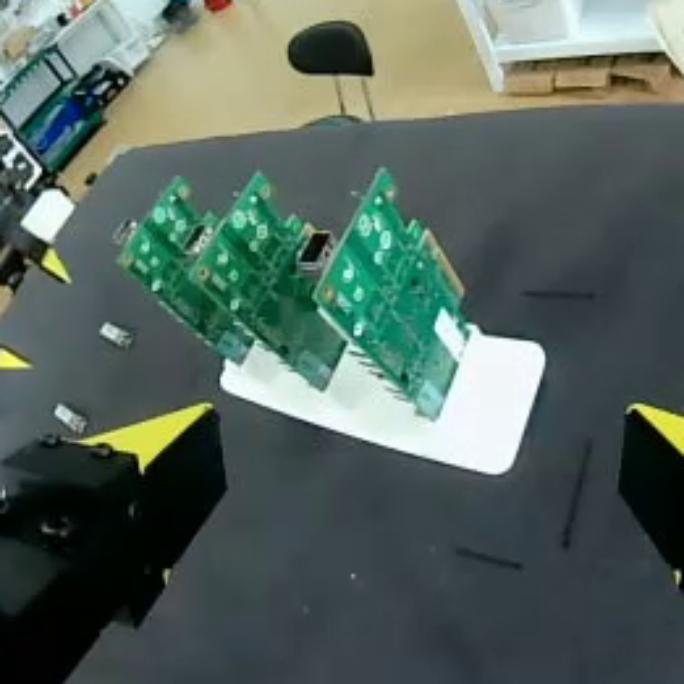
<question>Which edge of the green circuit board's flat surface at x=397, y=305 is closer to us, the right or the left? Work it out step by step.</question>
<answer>Normal (right, down, forward): (0.77, 0.17, -0.62)
Result: Left.</answer>
